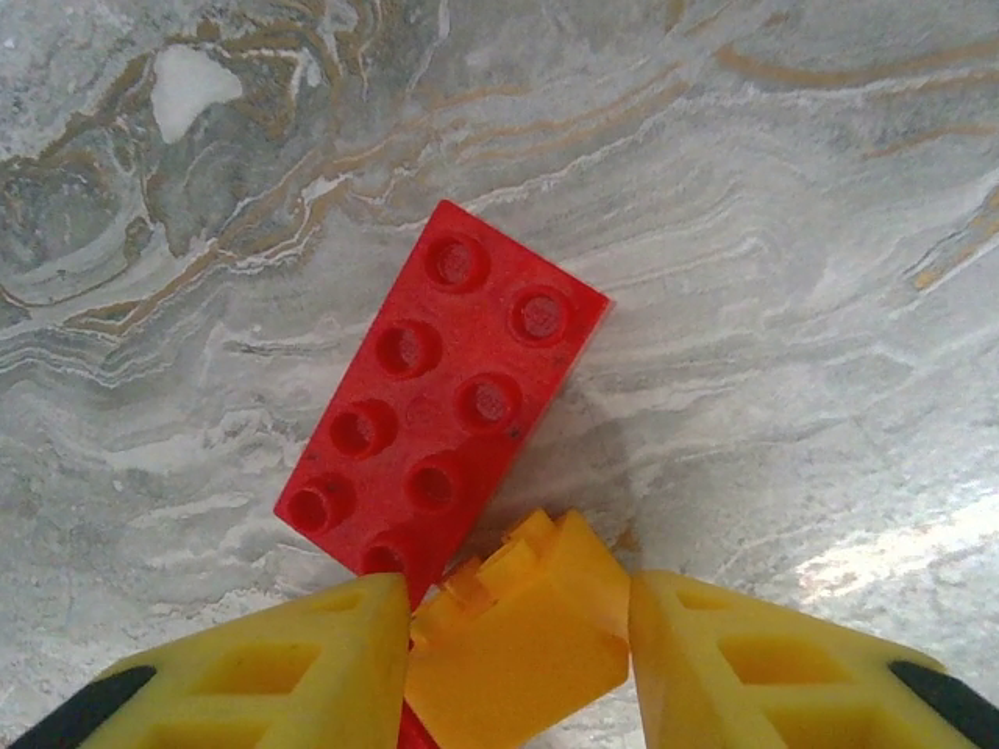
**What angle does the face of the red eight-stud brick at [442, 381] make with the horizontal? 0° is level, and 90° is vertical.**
2°

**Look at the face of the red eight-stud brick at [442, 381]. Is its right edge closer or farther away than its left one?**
closer

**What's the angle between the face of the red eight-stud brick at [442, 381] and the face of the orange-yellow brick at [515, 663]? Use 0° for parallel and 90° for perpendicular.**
12°

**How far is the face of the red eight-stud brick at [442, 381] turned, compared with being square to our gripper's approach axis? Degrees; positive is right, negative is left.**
-12

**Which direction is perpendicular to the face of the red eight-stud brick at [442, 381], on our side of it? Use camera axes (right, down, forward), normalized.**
(-0.22, 0.09, -0.97)

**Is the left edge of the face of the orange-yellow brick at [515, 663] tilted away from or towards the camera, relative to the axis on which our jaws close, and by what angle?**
4° away from the camera

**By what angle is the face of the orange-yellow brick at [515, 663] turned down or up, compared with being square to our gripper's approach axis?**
11° up

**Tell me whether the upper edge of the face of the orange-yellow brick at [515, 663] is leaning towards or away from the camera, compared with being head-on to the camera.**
towards the camera

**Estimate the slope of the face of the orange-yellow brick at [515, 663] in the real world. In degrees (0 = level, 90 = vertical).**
12°

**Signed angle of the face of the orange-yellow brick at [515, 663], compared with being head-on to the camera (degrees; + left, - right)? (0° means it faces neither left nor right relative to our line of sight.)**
5

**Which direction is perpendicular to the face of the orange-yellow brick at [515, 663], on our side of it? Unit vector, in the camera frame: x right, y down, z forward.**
(-0.10, 0.25, -0.96)

